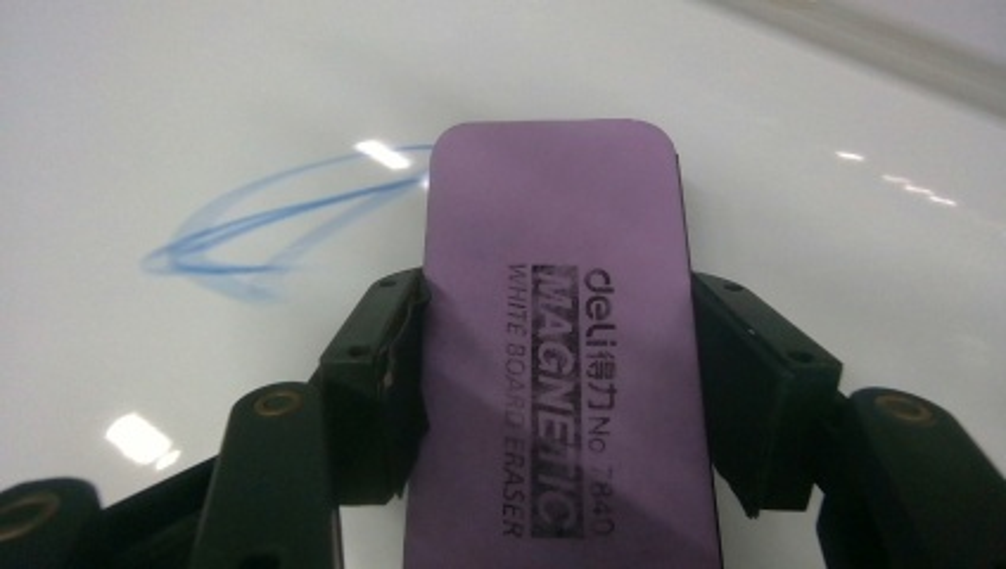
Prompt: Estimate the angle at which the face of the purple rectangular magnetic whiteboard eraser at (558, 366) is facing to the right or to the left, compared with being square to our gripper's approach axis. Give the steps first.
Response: Normal (right, down, forward): (-0.06, -0.27, -0.96)
Fingers: (-0.01, -0.31, 0.95)
Result: Left by 5 degrees

